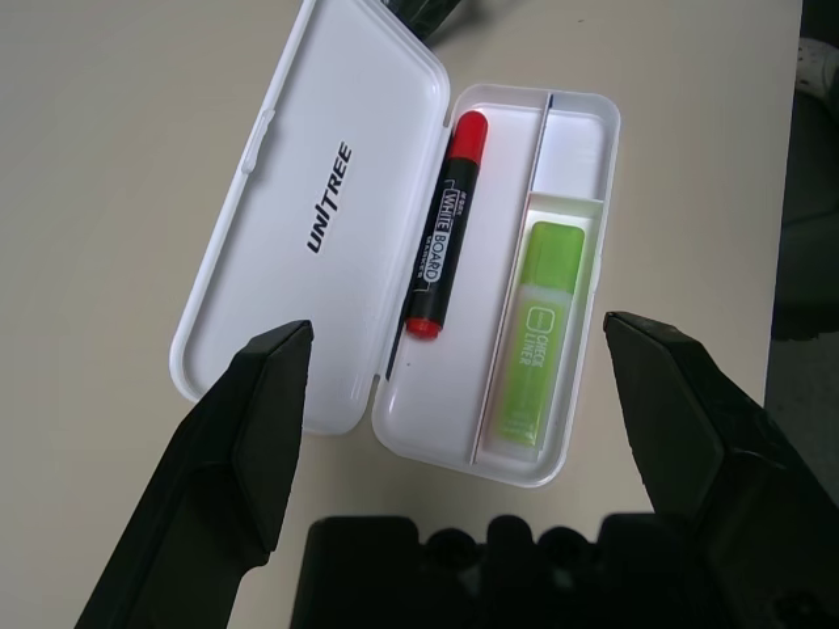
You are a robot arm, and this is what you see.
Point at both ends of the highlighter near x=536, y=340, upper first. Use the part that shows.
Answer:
x=559, y=224 and x=512, y=455
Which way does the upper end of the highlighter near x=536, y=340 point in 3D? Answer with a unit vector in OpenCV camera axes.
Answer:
(0.25, -0.93, 0.27)
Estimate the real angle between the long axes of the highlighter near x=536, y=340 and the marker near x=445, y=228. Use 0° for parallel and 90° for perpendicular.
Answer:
1°.
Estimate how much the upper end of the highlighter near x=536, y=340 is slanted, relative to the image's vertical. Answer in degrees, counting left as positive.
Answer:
-11
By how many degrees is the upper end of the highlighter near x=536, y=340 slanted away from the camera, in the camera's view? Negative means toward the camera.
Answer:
17
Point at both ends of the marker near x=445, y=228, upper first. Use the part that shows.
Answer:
x=475, y=111 and x=417, y=337
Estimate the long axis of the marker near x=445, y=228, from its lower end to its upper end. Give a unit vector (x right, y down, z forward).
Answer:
(0.24, -0.93, 0.29)
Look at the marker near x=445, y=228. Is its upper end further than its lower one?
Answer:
Yes.
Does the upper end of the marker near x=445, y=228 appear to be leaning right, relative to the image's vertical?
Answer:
Yes.
